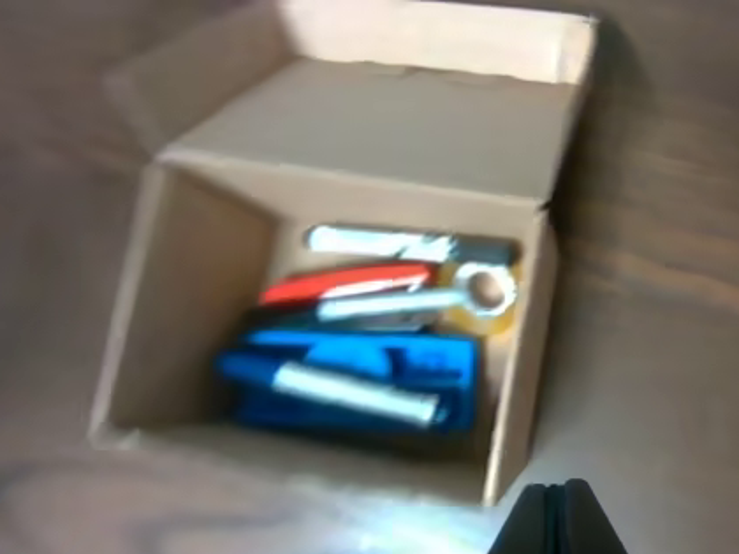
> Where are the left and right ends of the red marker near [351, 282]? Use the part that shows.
[258, 293] and [436, 272]
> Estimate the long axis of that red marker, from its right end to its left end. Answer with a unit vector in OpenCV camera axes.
(-0.93, 0.12, 0.35)
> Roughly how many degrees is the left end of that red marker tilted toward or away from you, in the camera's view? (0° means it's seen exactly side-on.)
23° away
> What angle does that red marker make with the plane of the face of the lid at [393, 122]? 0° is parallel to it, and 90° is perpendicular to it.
9°
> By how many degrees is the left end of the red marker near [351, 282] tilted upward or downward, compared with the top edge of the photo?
7° down
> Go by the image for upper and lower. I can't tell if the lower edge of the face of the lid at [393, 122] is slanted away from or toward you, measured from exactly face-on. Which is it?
Toward
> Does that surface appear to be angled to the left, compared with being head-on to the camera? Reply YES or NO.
YES
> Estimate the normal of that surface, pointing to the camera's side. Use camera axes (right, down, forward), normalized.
(-0.18, -0.76, -0.62)
